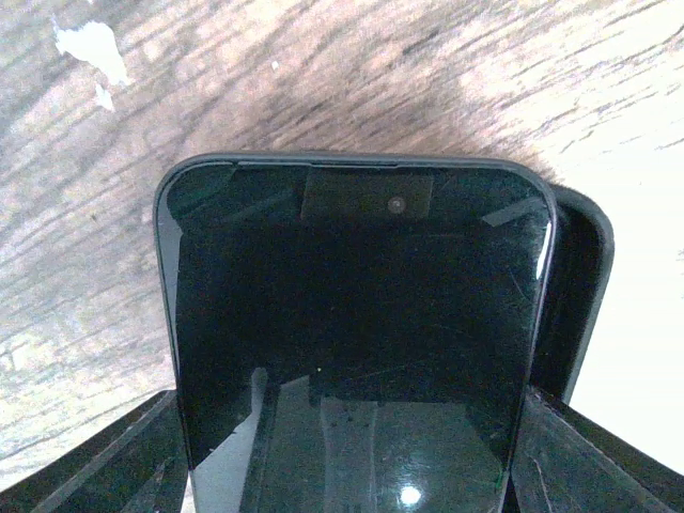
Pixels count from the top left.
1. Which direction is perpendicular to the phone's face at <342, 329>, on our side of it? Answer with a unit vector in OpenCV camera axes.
(-0.08, 0.25, -0.97)
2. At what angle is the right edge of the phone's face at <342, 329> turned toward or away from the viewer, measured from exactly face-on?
5 degrees toward.
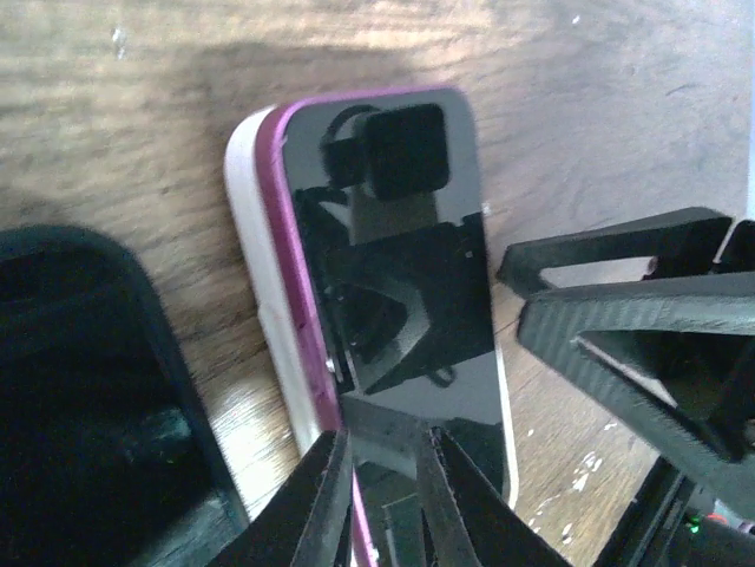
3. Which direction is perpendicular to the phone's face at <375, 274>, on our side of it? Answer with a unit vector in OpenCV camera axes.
(0.66, 0.06, -0.75)
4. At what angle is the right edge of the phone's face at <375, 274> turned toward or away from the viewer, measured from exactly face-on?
41 degrees away.
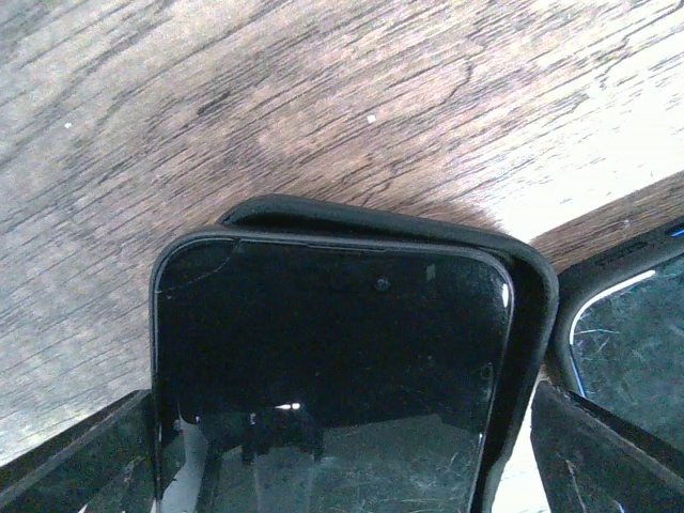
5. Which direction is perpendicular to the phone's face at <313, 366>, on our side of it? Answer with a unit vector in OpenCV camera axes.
(0.08, 0.22, -0.97)
